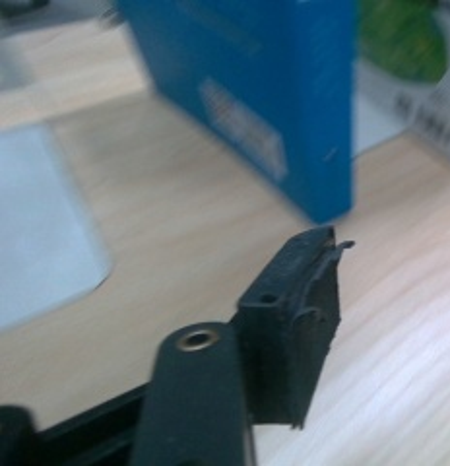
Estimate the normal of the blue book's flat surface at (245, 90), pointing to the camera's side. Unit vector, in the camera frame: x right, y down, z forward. (-0.81, 0.54, -0.21)
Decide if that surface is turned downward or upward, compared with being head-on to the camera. downward
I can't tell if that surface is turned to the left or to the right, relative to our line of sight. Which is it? to the left
